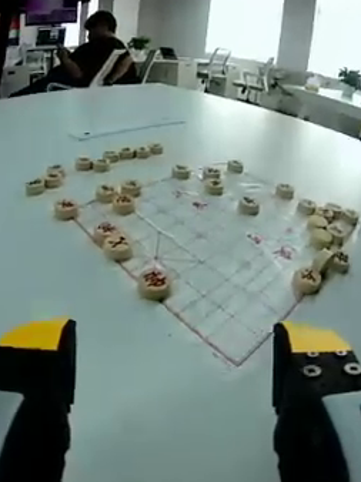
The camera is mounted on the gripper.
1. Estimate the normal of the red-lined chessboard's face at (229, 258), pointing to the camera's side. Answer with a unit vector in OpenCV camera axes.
x=0.10, y=-0.79, z=-0.60
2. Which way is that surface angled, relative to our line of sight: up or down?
Up
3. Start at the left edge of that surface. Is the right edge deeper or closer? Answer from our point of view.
Deeper
